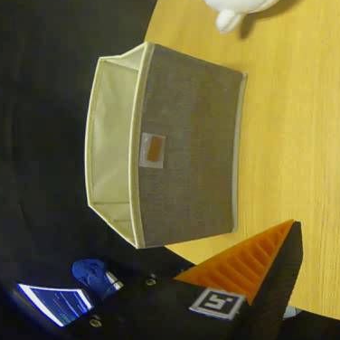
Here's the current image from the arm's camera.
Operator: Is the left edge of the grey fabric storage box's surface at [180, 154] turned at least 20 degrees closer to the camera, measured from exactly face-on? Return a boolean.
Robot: true
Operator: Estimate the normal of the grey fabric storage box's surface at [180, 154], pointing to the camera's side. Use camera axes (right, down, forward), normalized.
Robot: x=0.57, y=0.15, z=-0.81
